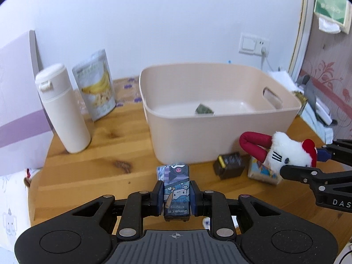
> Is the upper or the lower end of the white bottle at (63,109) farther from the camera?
lower
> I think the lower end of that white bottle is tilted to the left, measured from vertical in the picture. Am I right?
no
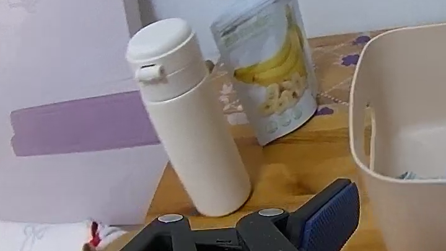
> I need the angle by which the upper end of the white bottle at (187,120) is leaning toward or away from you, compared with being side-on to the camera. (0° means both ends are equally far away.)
33 degrees toward
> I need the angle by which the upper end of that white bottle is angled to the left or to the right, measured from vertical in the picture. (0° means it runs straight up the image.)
22 degrees left
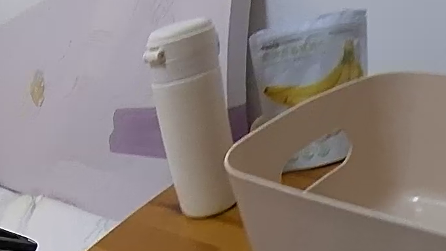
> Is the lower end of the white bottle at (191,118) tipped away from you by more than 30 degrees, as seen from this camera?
no
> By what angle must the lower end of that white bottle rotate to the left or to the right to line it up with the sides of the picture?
turn it 8 degrees left
